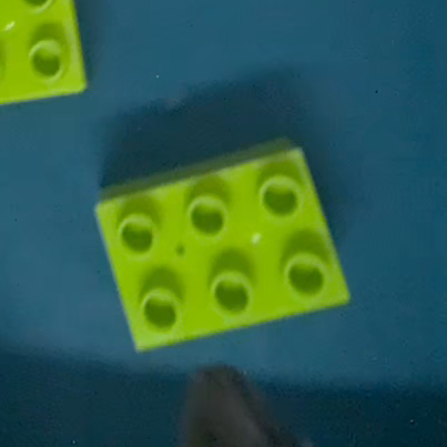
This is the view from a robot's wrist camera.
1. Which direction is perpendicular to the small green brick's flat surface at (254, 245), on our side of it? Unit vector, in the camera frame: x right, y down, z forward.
(0.09, 0.20, -0.98)
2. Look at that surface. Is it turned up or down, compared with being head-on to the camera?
Down.
